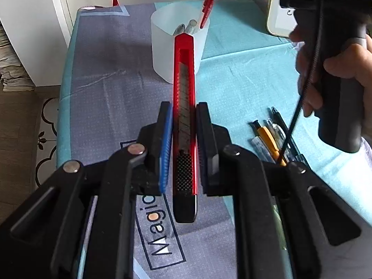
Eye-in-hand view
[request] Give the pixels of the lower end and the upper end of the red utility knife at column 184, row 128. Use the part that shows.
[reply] column 185, row 222 and column 184, row 33
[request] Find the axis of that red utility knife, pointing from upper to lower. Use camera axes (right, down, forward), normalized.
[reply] (0.01, 0.98, -0.18)
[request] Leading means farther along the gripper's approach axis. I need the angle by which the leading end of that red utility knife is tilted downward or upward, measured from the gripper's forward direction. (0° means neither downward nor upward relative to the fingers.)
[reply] up by 41 degrees
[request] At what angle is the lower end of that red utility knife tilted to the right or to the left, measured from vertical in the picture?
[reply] 0 degrees
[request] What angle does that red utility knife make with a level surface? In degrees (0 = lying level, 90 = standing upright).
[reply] 12 degrees
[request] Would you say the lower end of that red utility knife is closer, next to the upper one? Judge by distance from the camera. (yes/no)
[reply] yes
